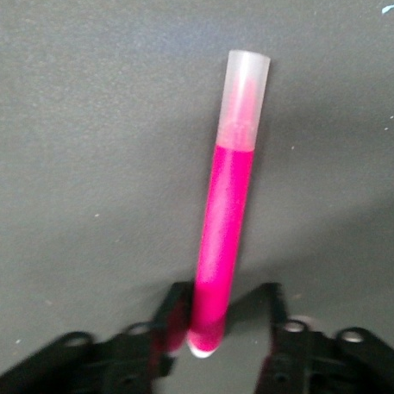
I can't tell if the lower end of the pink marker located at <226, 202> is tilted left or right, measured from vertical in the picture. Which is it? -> left
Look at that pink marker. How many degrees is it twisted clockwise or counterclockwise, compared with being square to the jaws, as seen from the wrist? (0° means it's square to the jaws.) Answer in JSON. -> {"direction": "clockwise", "degrees": 11}
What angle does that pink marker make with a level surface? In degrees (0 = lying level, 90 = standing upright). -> 2°
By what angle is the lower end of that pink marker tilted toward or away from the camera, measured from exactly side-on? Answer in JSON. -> {"direction": "away", "degrees": 20}
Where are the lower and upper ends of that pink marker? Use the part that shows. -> <201, 357> and <251, 52>
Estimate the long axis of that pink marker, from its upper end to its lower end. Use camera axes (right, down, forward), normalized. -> (-0.13, 0.95, 0.28)
